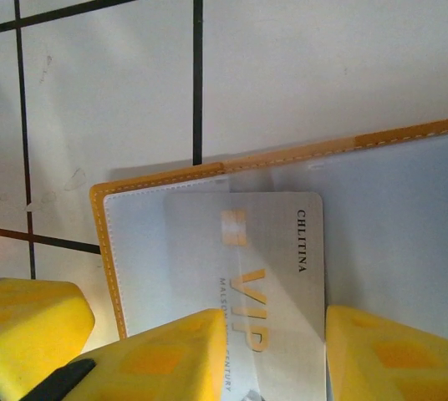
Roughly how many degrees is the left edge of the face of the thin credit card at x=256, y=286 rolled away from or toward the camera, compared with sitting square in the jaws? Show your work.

Normal (right, down, forward): (-0.52, 0.09, -0.85)
Line between the fingertips: (0.99, -0.02, -0.14)
Result: 23 deg away

